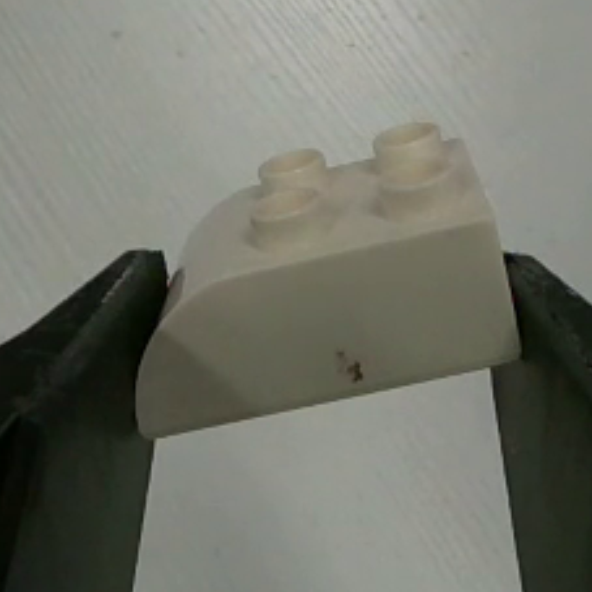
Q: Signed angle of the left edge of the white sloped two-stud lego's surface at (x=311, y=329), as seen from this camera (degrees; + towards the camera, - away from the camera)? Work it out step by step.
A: Normal (right, down, forward): [-0.08, 0.38, -0.92]
Result: -4
